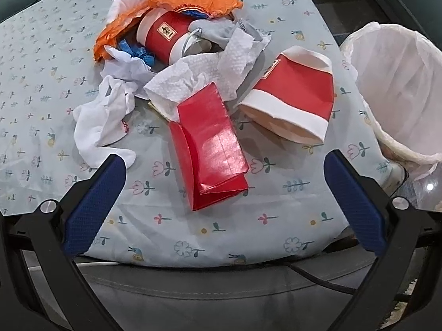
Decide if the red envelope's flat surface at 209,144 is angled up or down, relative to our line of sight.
Up

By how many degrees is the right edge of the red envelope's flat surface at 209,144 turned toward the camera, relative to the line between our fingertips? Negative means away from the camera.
29

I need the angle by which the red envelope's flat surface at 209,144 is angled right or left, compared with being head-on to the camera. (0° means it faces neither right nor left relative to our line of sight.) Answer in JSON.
{"direction": "left", "degrees": 32}

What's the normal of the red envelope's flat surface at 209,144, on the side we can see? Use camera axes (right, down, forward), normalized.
[-0.48, -0.18, -0.86]

